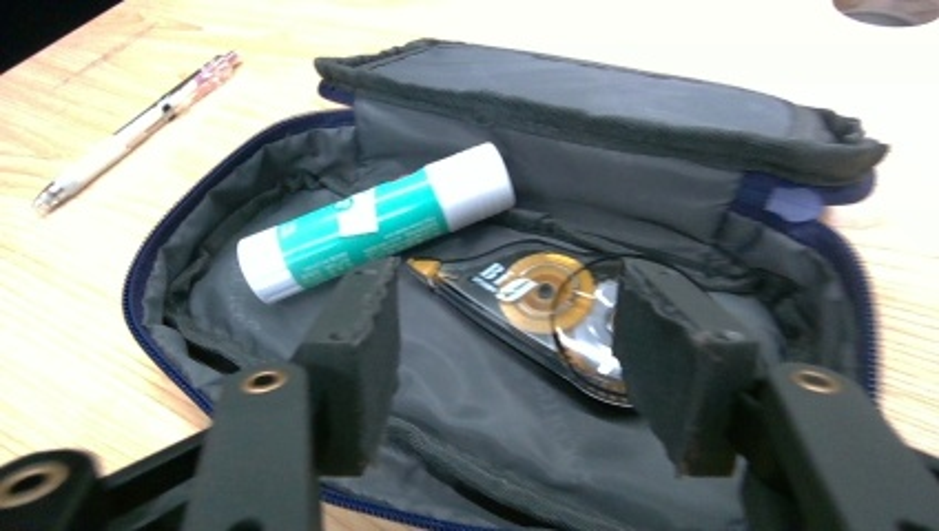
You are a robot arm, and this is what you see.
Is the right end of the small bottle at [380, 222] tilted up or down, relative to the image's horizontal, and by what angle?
22 degrees up

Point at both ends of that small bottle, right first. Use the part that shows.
[506, 173] and [245, 276]

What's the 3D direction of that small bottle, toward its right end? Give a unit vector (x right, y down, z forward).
(0.93, -0.37, 0.04)

